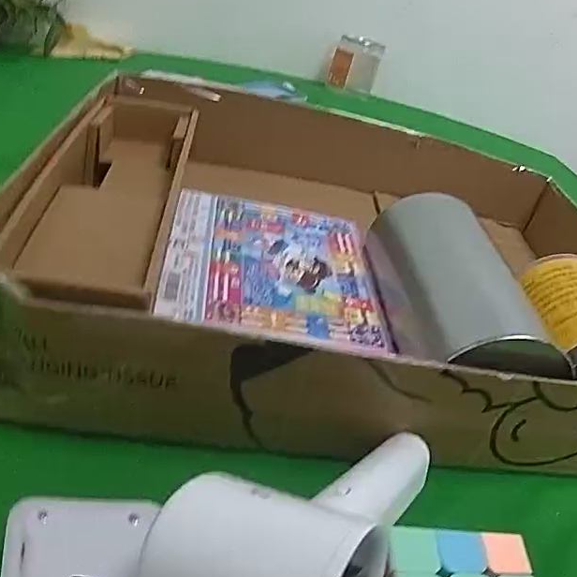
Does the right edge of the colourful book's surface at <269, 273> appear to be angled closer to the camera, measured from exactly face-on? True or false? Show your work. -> Normal (right, down, forward): x=0.25, y=-0.81, z=-0.53
Result: False.
